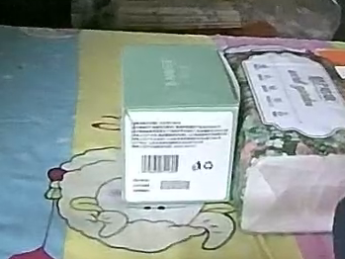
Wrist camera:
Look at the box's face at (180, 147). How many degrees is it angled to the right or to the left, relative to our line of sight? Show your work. Normal (right, down, forward): (0.09, 0.49, -0.87)
Result: to the right by 7°
